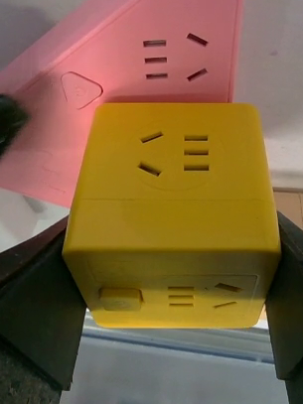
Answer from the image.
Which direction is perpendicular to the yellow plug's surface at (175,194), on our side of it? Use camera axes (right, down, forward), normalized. x=-0.07, y=-0.52, z=-0.85
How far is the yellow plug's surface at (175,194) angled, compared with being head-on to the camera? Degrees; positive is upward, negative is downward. 32
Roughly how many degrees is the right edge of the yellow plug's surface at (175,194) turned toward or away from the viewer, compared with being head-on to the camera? 1 deg toward the viewer
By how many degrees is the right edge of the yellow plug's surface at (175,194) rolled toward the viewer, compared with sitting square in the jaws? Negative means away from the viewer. -1
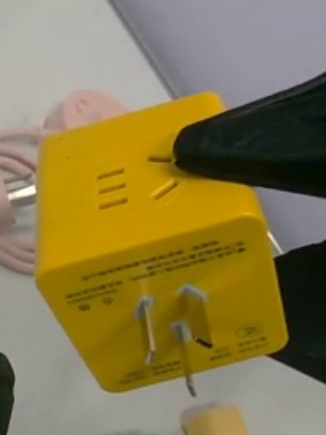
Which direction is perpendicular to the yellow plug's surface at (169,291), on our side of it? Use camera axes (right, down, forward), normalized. x=0.09, y=0.61, z=-0.78
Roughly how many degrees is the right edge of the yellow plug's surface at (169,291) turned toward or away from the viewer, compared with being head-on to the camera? 8 deg away from the viewer
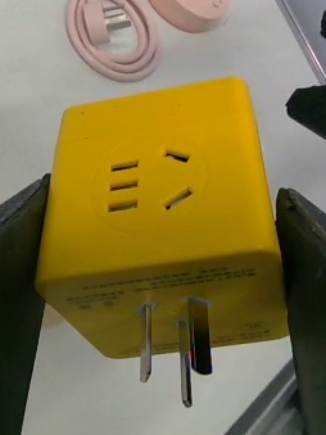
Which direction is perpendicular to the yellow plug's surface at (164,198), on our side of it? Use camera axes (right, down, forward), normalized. x=-0.21, y=-0.51, z=-0.83
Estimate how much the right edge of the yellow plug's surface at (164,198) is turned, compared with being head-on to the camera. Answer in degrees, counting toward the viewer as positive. 14
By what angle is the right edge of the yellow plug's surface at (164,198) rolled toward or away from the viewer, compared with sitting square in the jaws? 10 deg toward the viewer
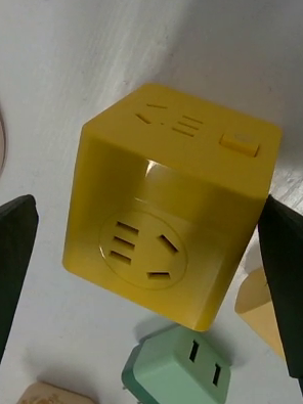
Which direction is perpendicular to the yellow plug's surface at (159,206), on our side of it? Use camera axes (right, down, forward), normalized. x=-0.34, y=0.49, z=-0.80
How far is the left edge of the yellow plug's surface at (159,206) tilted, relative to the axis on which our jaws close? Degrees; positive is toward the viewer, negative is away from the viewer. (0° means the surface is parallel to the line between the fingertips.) -18
